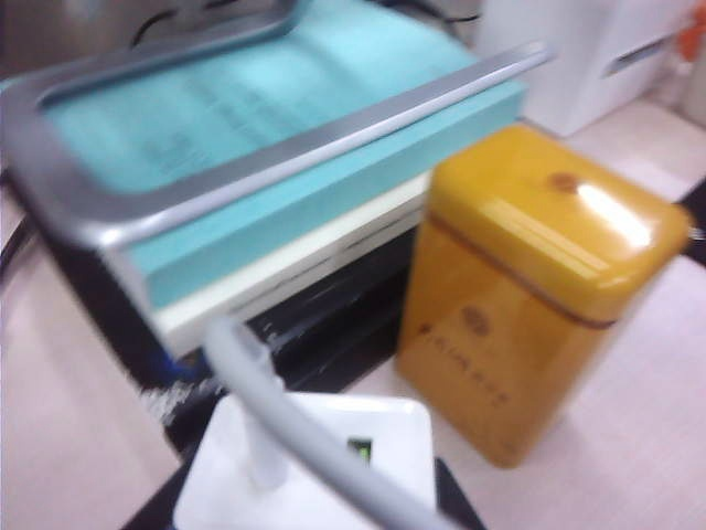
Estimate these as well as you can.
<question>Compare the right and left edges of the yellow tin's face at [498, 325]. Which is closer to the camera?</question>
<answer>right</answer>
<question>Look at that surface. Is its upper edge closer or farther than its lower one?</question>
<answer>closer</answer>
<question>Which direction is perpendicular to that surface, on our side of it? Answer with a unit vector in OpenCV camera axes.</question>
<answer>x=-0.76, y=0.46, z=-0.47</answer>
